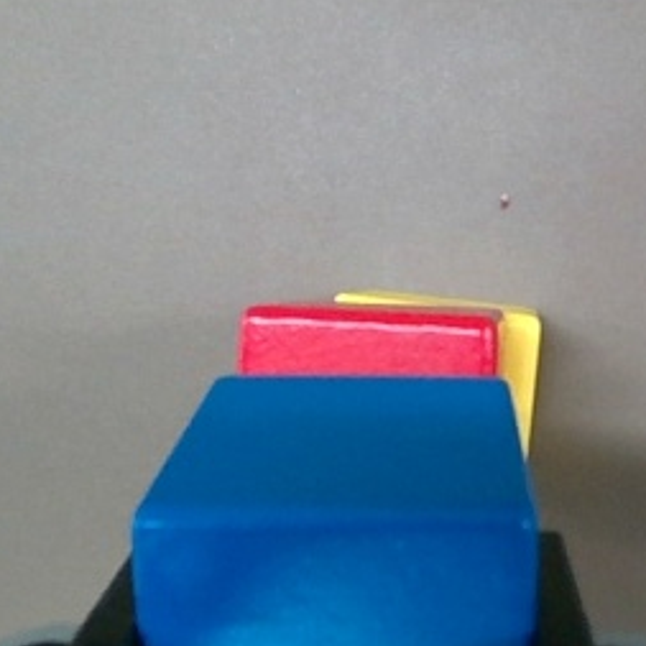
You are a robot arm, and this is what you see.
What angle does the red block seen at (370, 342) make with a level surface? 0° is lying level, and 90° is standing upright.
0°
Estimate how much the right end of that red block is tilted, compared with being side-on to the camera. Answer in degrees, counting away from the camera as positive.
-9
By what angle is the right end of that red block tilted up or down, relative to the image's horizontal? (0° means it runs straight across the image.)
1° down
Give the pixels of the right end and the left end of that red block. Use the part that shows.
(499, 345) and (239, 339)
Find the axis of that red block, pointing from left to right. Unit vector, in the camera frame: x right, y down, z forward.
(0.98, 0.02, -0.19)
